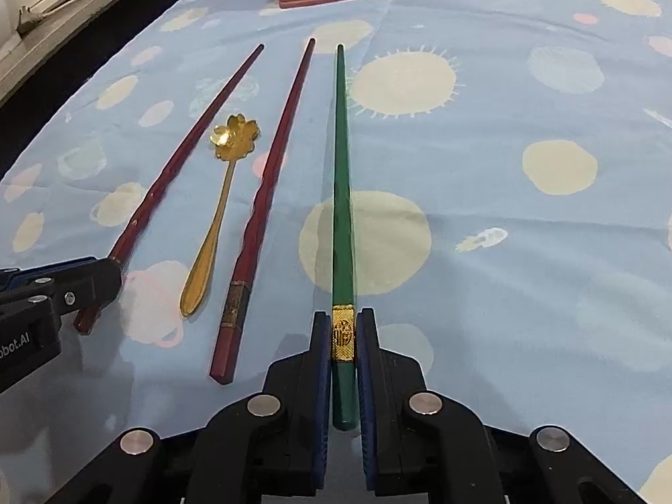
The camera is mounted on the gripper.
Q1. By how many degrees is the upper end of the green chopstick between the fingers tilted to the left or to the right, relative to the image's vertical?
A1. To the left by 1 deg

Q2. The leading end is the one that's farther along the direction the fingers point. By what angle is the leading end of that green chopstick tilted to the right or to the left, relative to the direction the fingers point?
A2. To the left by 1 deg

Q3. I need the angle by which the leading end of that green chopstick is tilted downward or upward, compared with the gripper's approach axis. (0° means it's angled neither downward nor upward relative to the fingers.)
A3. Upward by 31 deg

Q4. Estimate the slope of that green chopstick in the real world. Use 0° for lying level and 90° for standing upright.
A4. 6 deg

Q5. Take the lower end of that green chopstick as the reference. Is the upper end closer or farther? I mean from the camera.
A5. Farther

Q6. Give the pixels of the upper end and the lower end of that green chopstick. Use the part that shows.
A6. (340, 45) and (345, 430)

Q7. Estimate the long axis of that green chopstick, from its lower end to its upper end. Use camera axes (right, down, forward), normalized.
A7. x=0.00, y=-0.76, z=0.65

